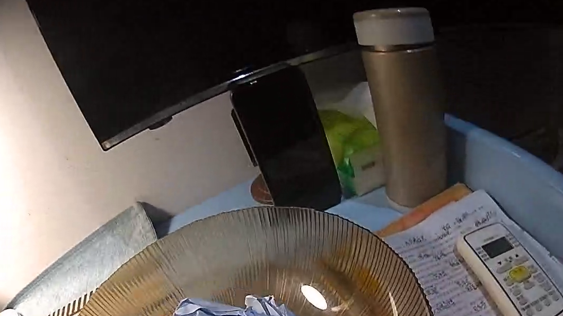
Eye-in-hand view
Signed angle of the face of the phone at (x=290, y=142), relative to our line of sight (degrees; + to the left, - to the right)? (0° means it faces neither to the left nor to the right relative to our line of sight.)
-18
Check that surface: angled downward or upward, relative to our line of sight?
down
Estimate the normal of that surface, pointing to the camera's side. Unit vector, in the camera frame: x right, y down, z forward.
[0.28, 0.22, -0.93]
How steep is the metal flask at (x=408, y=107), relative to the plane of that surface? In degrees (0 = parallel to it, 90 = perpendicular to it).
9 degrees
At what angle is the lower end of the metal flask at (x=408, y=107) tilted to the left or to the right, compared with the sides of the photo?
right by 7 degrees
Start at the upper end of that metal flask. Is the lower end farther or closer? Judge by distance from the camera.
farther
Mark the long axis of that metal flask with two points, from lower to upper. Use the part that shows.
(x=414, y=207) and (x=390, y=8)
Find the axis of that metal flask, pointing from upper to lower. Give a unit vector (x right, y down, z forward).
[0.28, 0.85, 0.45]
